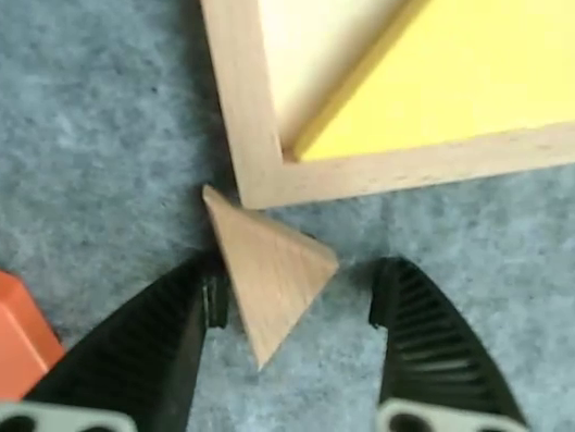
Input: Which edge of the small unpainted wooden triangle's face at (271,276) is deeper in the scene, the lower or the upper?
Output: Lower
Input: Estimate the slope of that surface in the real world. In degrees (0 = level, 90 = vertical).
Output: 4°
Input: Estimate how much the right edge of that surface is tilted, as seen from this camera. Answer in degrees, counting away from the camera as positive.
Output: 2
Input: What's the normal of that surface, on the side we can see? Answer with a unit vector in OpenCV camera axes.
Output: (0.06, 0.42, -0.90)
